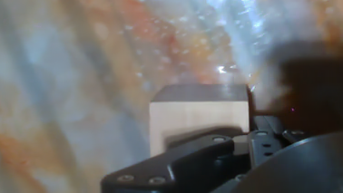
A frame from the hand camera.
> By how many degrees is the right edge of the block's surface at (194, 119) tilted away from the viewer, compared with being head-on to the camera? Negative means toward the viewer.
-6
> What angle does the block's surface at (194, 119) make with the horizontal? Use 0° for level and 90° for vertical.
5°
